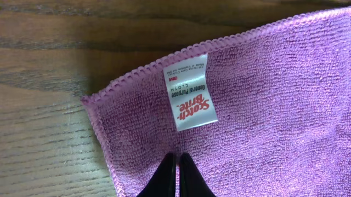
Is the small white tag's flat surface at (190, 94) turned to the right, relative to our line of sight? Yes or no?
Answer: yes
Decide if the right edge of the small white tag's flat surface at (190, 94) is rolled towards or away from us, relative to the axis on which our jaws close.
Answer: away from us
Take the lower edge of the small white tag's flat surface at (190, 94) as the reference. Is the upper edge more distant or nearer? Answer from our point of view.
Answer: nearer
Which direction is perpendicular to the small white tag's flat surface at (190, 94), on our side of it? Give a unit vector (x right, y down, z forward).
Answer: (0.18, 0.22, -0.96)
